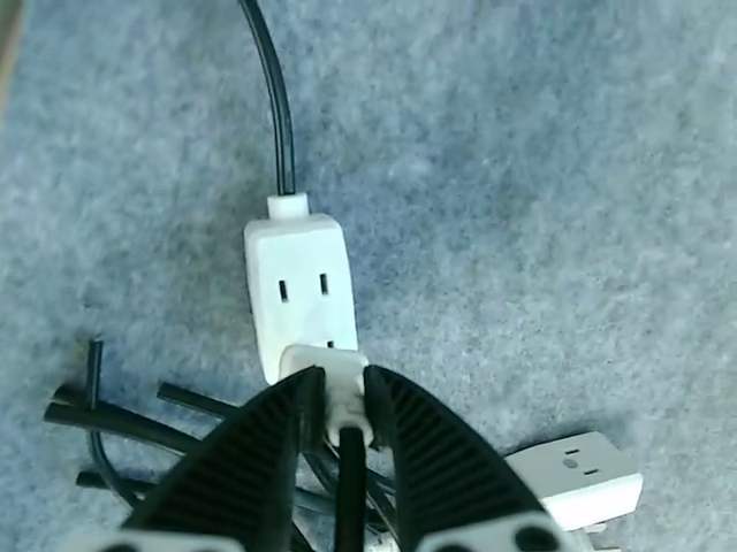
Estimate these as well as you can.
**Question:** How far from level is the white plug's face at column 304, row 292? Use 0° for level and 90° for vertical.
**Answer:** 4 degrees

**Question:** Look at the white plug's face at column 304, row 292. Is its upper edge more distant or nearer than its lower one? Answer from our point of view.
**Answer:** nearer

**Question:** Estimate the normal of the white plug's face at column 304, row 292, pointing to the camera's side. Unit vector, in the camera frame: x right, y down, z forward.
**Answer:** [0.21, 0.27, -0.94]

